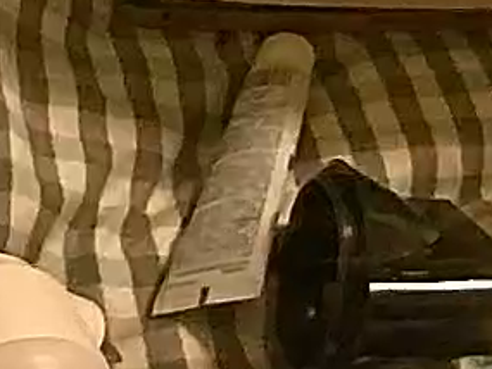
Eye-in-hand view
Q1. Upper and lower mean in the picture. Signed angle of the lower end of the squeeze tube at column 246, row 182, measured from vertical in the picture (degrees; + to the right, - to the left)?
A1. -19

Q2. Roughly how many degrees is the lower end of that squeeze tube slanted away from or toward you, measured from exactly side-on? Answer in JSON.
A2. {"direction": "toward", "degrees": 40}

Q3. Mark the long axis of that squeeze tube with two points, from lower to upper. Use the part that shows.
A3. column 192, row 330 and column 296, row 33

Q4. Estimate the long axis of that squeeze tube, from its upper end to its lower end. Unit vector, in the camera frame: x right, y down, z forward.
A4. x=-0.24, y=0.74, z=-0.62

